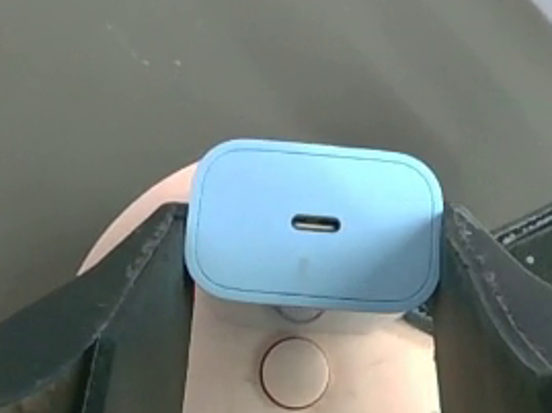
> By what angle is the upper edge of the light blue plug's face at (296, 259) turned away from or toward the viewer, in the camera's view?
away by 2 degrees
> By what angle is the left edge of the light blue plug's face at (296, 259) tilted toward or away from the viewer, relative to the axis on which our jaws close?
toward by 1 degree
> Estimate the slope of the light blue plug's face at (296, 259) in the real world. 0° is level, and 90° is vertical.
42 degrees
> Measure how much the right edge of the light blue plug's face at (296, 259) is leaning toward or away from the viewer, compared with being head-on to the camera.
toward by 1 degree
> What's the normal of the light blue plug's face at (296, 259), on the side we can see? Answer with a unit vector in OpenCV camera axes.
x=-0.04, y=-0.11, z=-0.99
